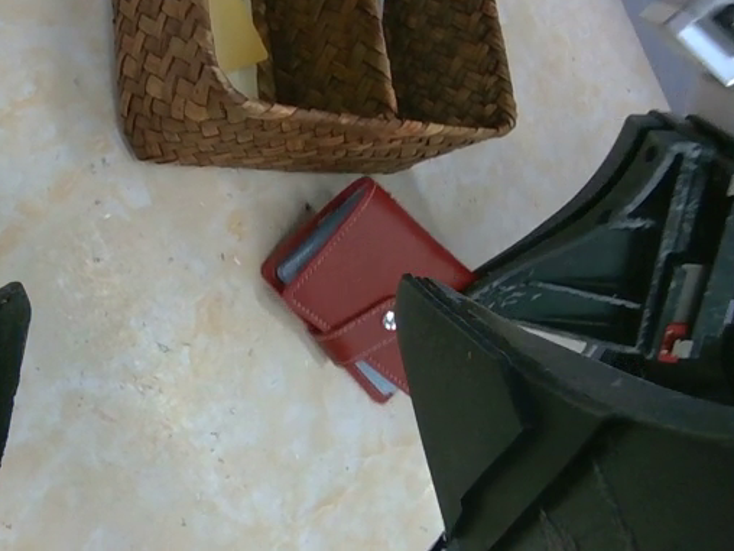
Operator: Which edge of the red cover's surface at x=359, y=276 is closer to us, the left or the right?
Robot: Left.
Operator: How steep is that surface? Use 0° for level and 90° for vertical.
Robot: 31°.
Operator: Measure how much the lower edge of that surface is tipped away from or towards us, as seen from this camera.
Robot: 12° away.
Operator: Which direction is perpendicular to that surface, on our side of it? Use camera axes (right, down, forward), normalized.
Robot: (0.32, 0.20, -0.93)
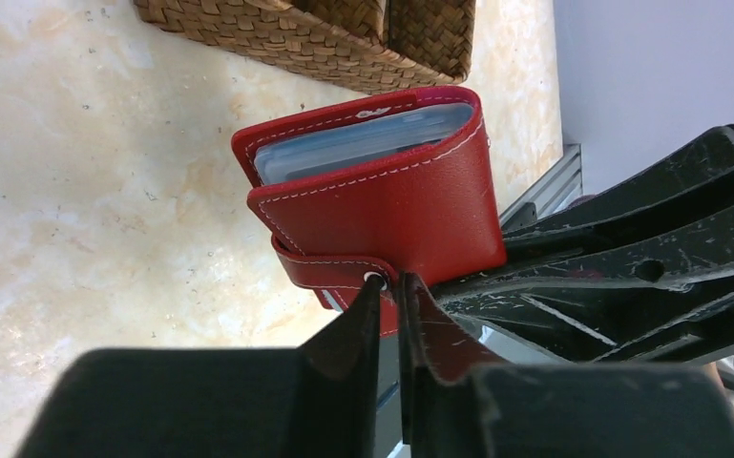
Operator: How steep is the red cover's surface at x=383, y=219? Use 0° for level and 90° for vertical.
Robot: 55°.
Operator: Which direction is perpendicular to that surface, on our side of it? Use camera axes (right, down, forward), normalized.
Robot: (0.06, 0.77, -0.64)
